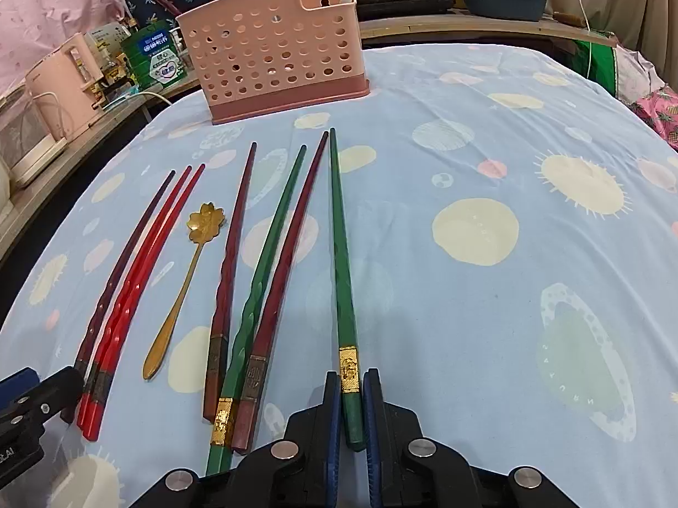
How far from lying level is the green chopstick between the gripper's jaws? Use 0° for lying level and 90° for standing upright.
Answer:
1°
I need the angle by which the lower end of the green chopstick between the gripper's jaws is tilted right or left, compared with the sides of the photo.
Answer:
4° right
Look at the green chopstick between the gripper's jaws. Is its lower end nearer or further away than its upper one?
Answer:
nearer
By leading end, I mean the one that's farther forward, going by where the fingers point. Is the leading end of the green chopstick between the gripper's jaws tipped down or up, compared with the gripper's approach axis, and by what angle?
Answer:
37° up
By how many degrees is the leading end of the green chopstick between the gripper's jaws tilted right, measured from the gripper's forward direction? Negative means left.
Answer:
-5
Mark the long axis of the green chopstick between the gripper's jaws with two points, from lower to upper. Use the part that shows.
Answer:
<356, 451> and <332, 129>
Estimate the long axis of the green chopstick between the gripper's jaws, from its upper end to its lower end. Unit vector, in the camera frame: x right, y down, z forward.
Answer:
[0.05, 0.69, -0.72]
